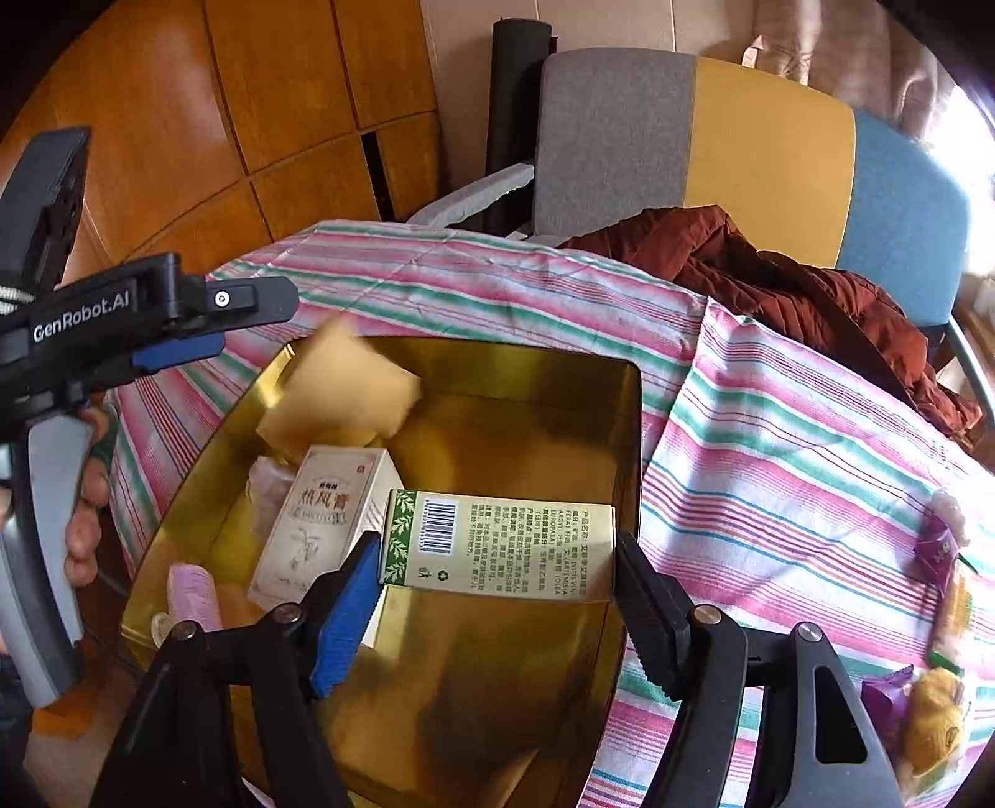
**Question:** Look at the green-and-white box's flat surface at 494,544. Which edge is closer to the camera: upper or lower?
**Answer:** lower

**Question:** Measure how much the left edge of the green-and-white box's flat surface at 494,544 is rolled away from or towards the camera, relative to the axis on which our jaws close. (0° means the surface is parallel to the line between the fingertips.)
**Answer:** 1° away

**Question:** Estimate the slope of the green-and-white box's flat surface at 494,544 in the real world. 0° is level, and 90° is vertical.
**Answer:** 11°

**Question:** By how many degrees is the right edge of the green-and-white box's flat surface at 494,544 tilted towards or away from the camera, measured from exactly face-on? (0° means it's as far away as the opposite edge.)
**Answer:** 1° towards

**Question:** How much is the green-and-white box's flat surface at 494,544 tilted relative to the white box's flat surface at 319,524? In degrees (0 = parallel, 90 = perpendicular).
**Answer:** 14°

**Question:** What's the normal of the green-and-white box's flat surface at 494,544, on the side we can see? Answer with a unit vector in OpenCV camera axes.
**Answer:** (-0.01, -0.54, -0.84)

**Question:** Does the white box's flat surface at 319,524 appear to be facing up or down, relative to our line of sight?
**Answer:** up

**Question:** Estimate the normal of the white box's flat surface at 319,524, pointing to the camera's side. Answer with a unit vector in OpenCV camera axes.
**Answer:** (-0.07, -0.72, -0.69)

